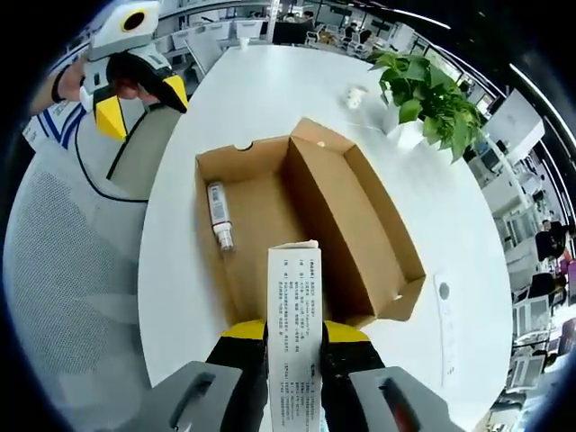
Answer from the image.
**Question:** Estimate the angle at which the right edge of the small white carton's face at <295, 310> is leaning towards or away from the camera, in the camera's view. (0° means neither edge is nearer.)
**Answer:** 0 degrees.

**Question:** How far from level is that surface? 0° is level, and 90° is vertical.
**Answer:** 10 degrees.

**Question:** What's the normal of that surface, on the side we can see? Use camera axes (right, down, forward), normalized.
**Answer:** x=-0.04, y=-0.43, z=-0.90

